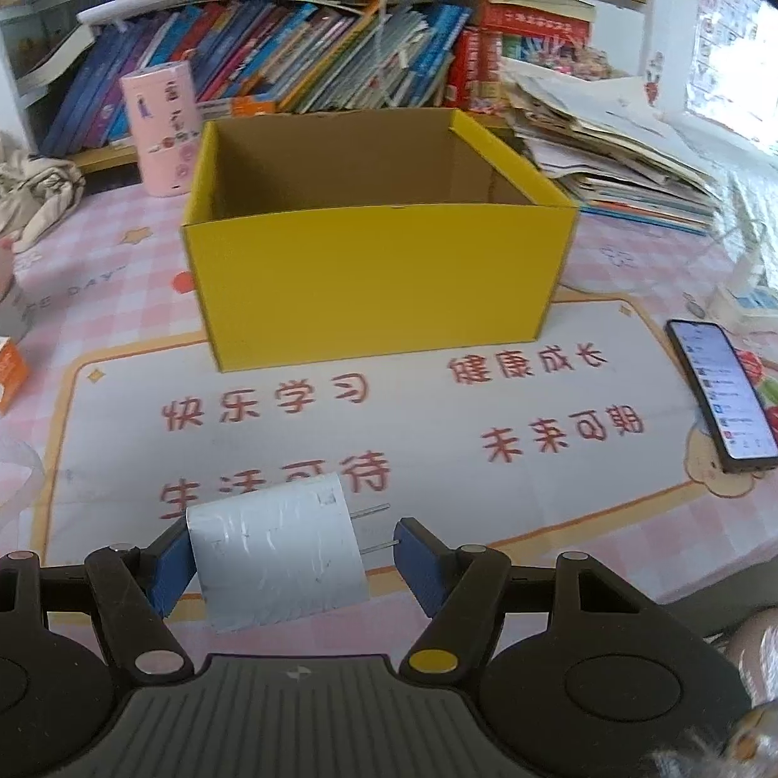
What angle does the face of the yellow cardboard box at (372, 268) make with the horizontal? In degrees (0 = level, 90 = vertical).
90°

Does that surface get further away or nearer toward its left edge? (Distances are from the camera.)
nearer

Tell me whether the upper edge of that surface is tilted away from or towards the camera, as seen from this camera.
towards

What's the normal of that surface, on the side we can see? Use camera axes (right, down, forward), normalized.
[0.21, 0.76, -0.61]

